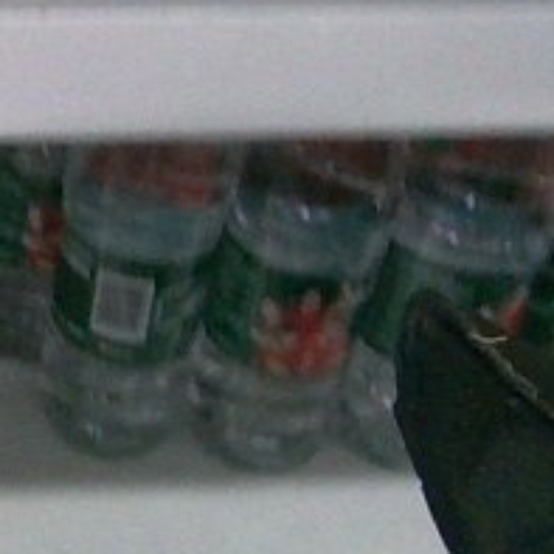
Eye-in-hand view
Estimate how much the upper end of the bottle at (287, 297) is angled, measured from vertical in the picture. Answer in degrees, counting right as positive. 15
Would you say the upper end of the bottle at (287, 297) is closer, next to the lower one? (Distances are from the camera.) yep
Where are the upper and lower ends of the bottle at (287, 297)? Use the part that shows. (330, 131) and (244, 465)
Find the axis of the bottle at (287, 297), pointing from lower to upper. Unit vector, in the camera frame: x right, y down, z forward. (0.20, -0.79, -0.58)
